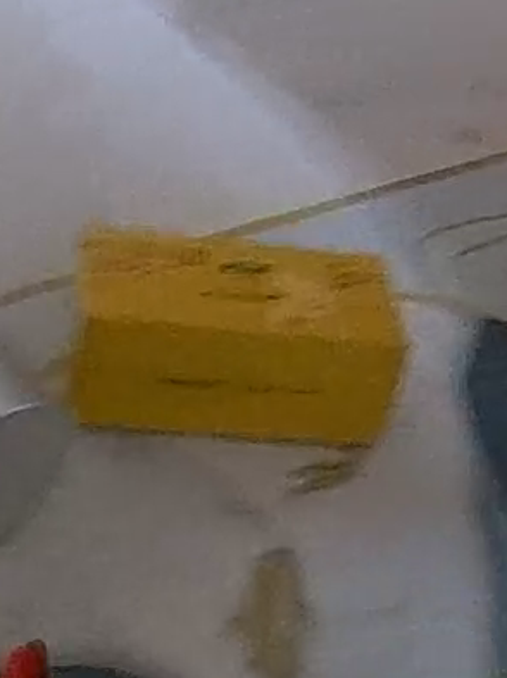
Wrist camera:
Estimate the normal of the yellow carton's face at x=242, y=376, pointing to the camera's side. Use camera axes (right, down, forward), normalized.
x=0.12, y=0.59, z=-0.79
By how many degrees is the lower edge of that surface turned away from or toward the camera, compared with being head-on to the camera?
Away from the camera by 38°.
